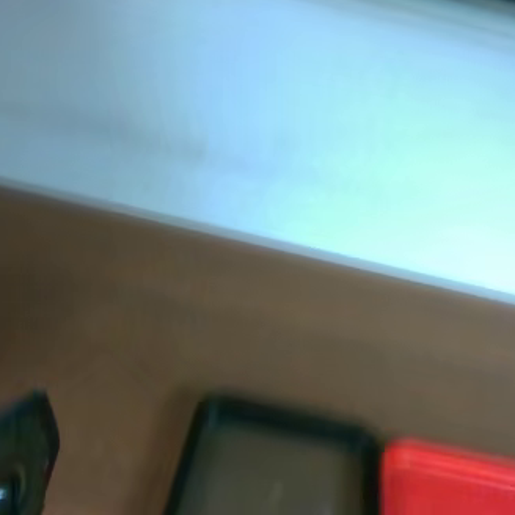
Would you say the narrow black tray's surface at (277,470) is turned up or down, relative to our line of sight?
Up.
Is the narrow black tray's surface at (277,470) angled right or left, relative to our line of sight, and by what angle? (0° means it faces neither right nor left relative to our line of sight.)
11° right.
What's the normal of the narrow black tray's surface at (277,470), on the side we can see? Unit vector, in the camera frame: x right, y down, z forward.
[0.15, -0.75, -0.64]
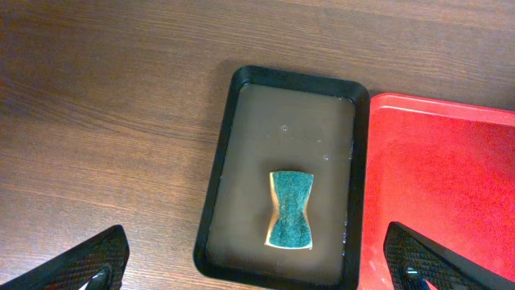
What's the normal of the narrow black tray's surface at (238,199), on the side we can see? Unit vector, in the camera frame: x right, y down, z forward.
[-0.01, -0.28, -0.96]
